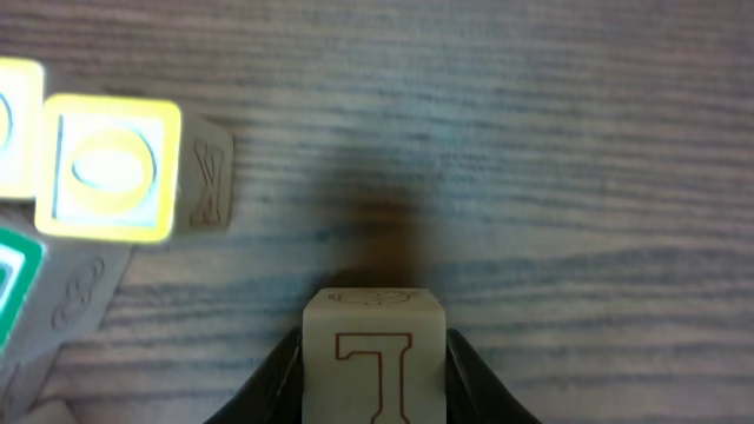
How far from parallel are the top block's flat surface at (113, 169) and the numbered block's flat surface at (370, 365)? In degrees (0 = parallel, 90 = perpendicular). 4 deg.
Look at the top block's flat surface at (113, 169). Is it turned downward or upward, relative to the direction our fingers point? Up.
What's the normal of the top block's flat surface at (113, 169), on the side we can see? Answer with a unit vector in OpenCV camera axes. x=0.03, y=0.00, z=-1.00
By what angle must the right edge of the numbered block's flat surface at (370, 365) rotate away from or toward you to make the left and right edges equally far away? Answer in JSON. {"turn": "toward", "degrees": 2}
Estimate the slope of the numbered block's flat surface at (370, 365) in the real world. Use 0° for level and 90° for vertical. 4 deg.
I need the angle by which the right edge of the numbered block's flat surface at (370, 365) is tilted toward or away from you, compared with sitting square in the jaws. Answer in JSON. {"direction": "away", "degrees": 2}
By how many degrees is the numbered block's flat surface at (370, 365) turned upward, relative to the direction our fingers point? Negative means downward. 29
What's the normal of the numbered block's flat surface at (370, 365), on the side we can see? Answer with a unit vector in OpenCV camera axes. x=0.04, y=-0.07, z=-1.00
